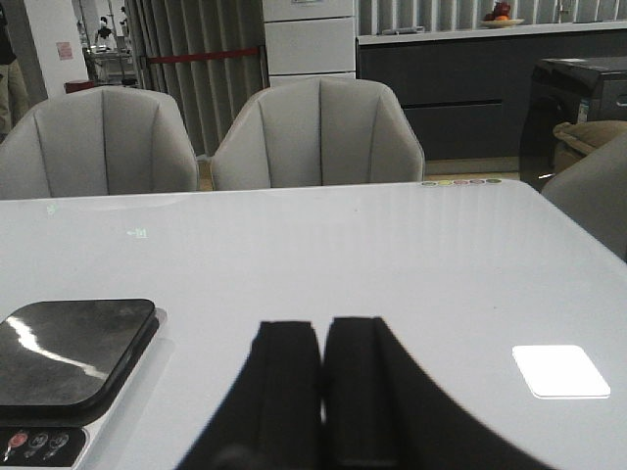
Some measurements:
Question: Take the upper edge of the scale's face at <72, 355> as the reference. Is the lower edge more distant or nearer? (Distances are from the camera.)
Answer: Nearer

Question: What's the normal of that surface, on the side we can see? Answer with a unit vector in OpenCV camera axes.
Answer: x=-0.06, y=-0.91, z=-0.41

